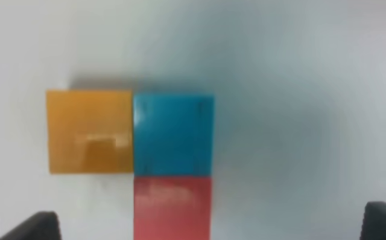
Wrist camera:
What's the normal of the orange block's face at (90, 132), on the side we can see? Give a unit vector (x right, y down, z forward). (0.10, 0.07, -0.99)
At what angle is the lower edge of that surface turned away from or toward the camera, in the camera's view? 6 degrees away from the camera
